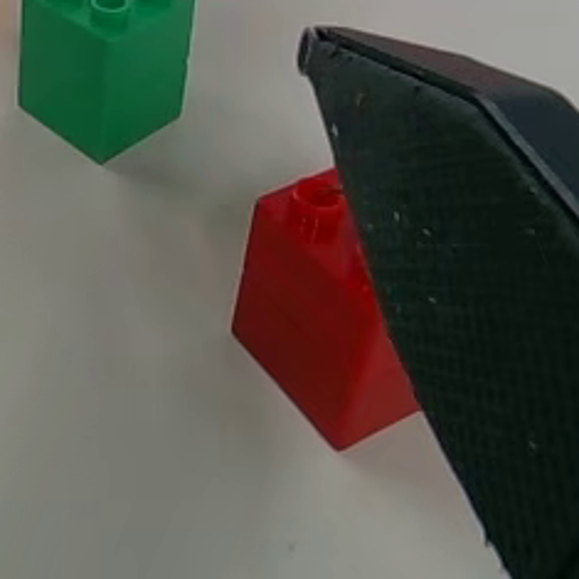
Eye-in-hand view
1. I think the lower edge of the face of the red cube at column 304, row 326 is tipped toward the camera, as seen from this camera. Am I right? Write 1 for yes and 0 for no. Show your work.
Normal (right, down, forward): x=-0.75, y=0.35, z=-0.55
Result: 0
